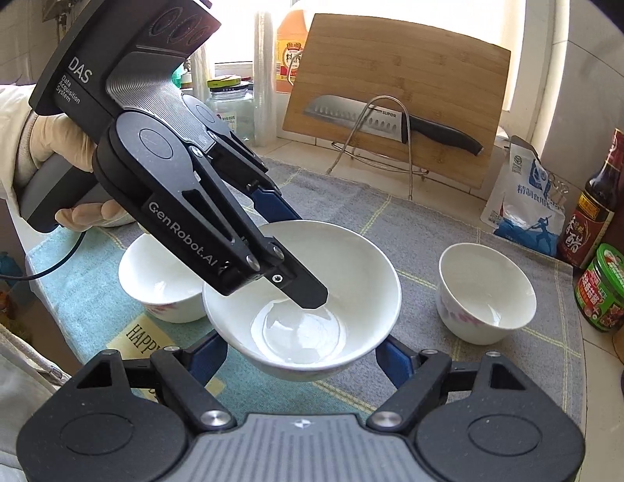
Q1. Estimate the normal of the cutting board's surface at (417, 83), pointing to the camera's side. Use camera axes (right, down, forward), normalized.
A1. (-0.43, 0.18, -0.89)

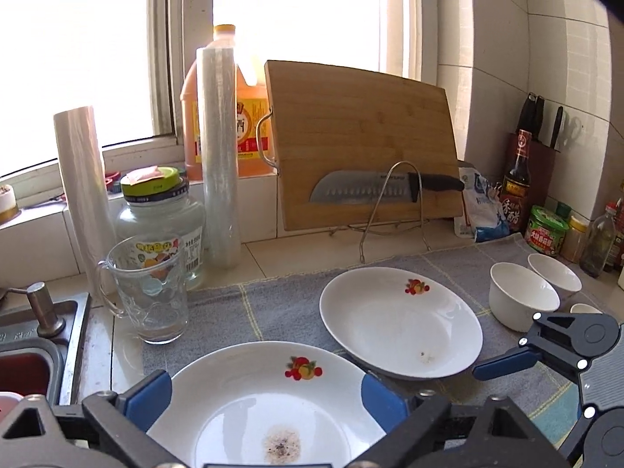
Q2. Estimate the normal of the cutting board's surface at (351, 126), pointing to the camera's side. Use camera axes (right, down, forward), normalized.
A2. (0.42, 0.01, -0.91)

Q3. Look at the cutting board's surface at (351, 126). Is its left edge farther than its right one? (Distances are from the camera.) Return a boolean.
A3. false

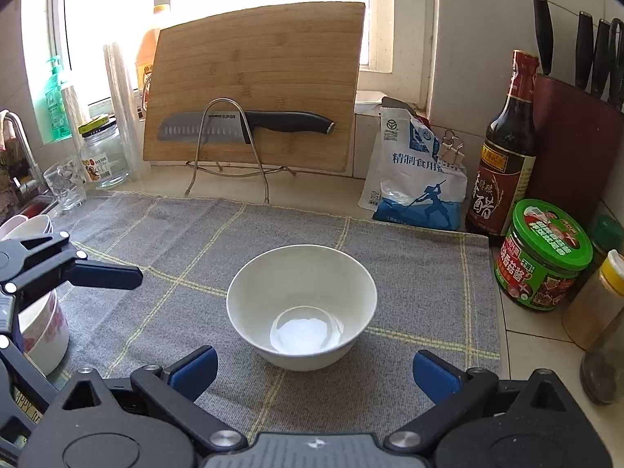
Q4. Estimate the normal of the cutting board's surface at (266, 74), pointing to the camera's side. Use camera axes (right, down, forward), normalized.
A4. (-0.28, 0.20, -0.94)

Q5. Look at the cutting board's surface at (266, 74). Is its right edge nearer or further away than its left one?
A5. nearer

